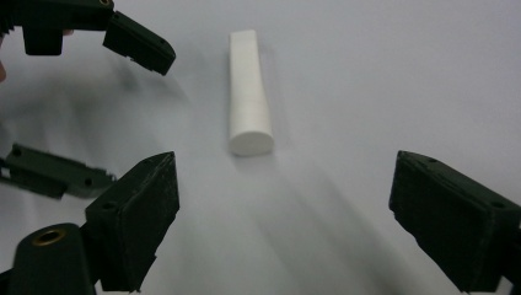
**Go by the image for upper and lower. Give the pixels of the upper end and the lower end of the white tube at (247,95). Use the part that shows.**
(241,31) and (253,155)

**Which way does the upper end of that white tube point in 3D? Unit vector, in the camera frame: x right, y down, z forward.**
(-0.10, -0.84, 0.53)

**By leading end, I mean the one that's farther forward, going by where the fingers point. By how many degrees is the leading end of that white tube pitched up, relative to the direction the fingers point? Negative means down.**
41

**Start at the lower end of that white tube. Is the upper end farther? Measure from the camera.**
yep

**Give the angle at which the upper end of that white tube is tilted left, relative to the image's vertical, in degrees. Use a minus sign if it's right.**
6

